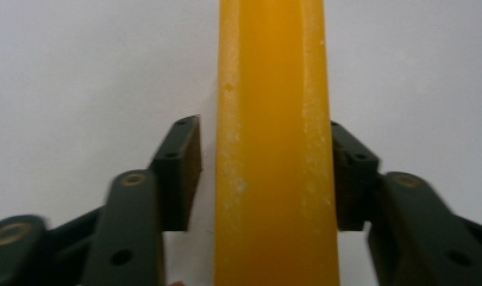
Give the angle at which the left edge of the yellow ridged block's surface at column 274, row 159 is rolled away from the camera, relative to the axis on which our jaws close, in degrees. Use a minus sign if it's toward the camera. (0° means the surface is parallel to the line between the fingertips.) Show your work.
Normal (right, down, forward): x=0.02, y=-0.18, z=-0.98
Line between the fingertips: x=1.00, y=0.00, z=0.01
Result: 0
